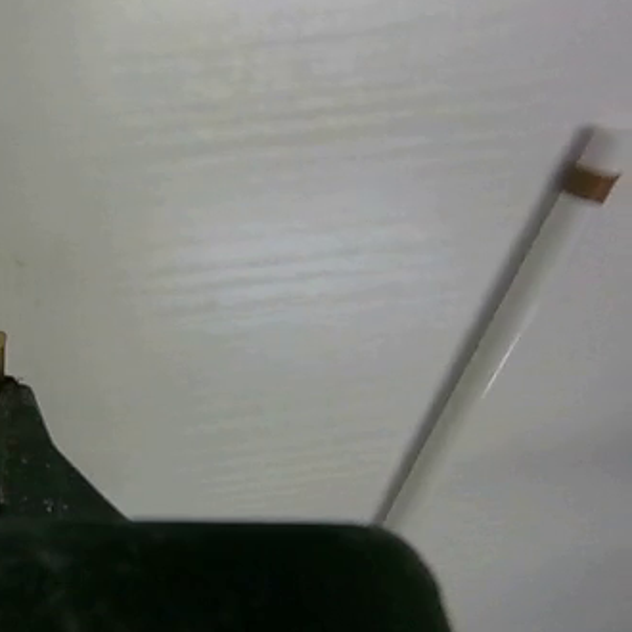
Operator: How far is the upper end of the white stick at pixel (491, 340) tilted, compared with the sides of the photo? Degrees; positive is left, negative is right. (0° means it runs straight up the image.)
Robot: -30
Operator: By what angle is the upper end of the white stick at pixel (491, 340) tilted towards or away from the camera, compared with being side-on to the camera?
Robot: Towards by 19°.
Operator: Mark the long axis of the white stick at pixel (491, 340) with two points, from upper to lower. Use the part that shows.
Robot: (611, 132) and (384, 526)
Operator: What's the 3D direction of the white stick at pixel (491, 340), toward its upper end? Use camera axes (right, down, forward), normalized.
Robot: [0.36, -0.86, -0.35]
